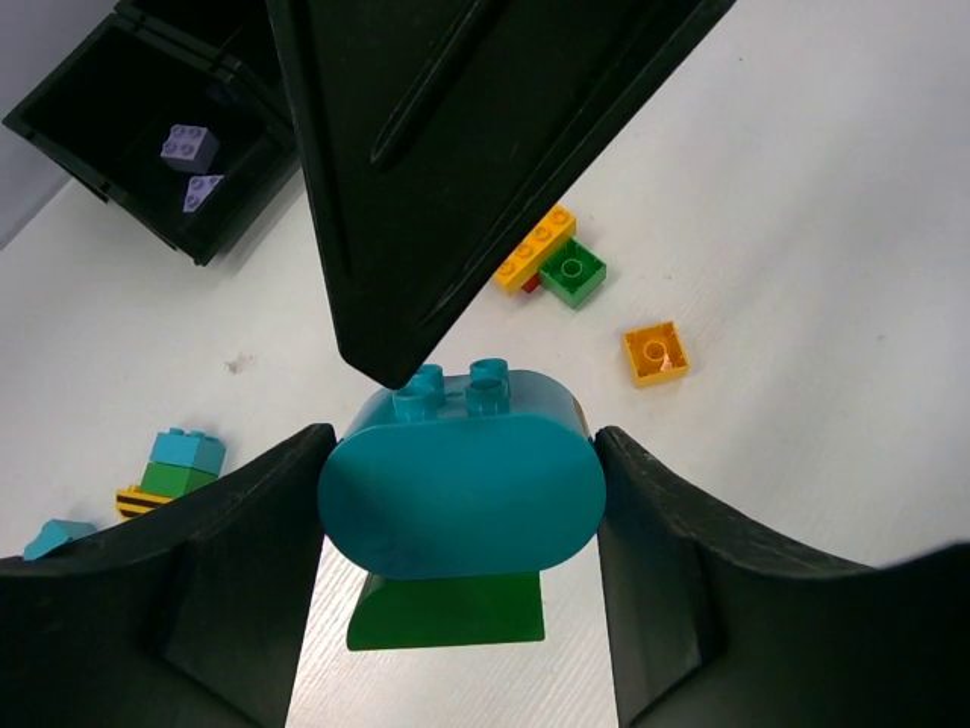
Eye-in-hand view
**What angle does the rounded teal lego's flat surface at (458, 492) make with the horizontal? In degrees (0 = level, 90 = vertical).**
34 deg.

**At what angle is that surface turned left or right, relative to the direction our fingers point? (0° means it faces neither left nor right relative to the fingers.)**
3 deg left.

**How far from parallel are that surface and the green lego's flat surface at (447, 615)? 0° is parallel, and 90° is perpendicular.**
18 deg.

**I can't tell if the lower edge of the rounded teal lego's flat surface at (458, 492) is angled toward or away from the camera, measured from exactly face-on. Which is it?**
Away.

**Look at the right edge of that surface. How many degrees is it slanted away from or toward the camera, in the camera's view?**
5 deg toward.

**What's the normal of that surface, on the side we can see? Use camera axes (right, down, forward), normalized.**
[-0.04, 0.23, -0.97]

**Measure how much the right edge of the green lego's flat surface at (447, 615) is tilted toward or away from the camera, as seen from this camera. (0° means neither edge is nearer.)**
10 deg toward.

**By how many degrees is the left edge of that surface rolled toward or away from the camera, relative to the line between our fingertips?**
7 deg away.

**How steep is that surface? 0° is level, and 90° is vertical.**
15 deg.

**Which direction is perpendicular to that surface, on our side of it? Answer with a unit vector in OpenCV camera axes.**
[-0.11, -0.08, -0.99]

